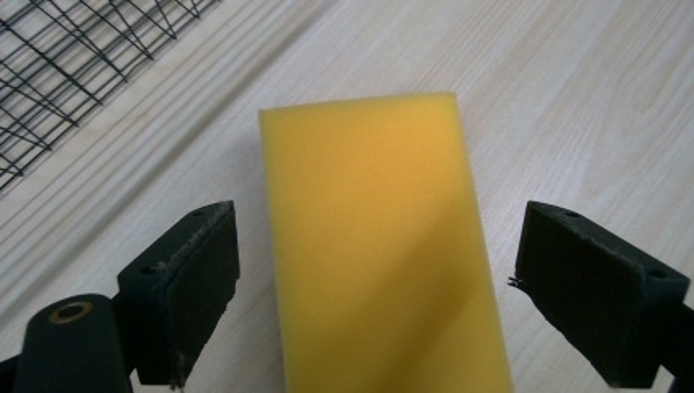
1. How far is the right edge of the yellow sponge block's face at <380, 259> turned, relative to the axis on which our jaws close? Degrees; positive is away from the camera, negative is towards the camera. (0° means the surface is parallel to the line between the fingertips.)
4
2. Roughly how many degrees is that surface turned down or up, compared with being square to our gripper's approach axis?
27 deg up
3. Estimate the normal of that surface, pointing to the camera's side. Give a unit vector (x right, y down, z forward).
x=0.07, y=-0.17, z=-0.98
